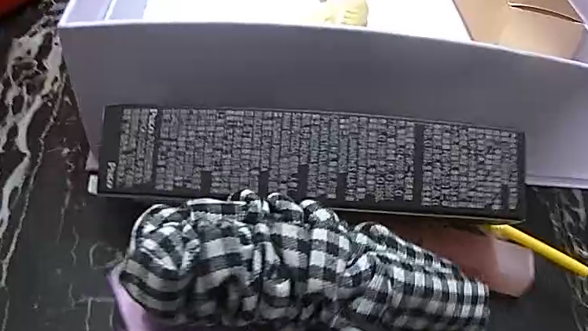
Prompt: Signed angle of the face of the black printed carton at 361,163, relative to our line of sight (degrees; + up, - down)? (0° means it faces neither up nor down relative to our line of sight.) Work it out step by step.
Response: Normal (right, down, forward): x=0.00, y=-0.19, z=-0.98
Result: 11

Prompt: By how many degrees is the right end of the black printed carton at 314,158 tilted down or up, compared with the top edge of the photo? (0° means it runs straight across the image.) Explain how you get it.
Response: Ends: right 528,177; left 99,148
Result: 4° down.

